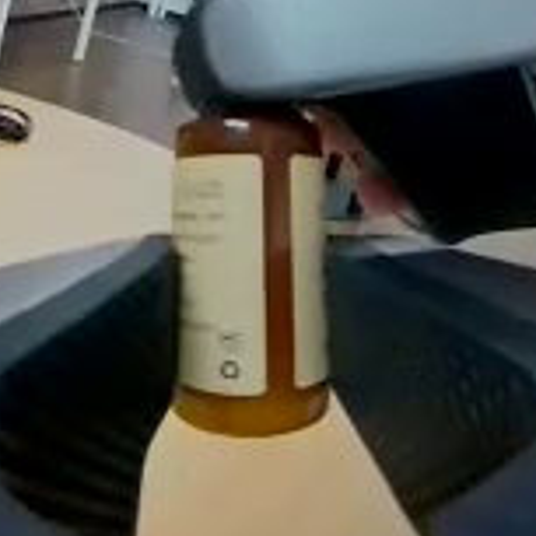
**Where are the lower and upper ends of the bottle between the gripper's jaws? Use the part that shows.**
(254, 436) and (242, 110)

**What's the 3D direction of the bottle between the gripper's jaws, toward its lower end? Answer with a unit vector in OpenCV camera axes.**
[0.04, 0.97, 0.24]

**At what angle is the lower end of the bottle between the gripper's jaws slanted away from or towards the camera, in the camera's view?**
15 deg away from the camera

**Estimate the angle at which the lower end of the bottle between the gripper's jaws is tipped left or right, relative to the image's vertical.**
2 deg right

